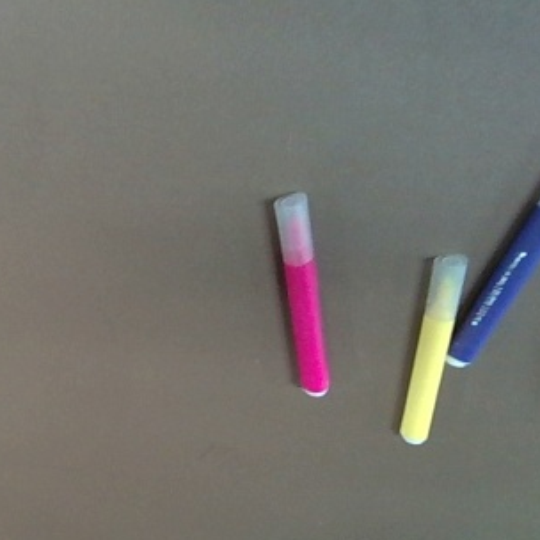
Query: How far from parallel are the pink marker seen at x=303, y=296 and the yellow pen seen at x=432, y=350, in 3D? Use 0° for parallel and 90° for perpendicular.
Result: 9°
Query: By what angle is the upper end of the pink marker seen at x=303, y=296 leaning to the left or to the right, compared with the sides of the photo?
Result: 7° left
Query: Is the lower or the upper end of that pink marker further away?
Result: Lower
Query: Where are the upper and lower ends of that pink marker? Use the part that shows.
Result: x=290, y=194 and x=315, y=395
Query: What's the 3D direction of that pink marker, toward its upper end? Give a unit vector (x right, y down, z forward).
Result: [-0.15, -0.85, -0.51]
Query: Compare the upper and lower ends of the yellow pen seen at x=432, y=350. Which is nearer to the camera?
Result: Upper
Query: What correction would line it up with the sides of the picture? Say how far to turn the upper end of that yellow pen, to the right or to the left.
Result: Turn it 12° left
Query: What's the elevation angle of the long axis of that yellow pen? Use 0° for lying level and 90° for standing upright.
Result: 1°
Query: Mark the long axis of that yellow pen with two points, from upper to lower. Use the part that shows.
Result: x=453, y=254 and x=411, y=443
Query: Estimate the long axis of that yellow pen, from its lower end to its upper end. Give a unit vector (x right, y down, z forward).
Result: [0.01, -0.88, -0.48]
